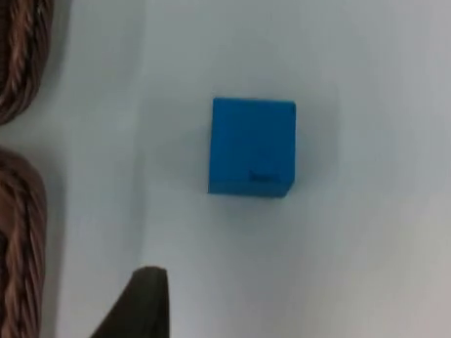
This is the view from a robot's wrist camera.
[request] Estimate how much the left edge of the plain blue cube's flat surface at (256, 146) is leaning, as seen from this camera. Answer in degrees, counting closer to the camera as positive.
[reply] 5
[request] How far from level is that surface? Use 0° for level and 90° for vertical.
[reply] 1°.
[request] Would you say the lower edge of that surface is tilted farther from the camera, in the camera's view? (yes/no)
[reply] No.
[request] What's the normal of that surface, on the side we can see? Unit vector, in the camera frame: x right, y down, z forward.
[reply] [0.03, -0.23, -0.97]
